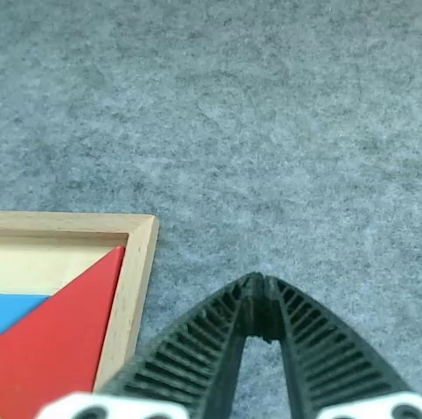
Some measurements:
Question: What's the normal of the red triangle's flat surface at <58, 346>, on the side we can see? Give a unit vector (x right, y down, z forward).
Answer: (-0.17, -0.43, -0.89)

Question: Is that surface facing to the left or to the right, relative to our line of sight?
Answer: to the left

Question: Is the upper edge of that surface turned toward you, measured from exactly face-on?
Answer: no

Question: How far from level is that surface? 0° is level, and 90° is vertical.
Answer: 2°

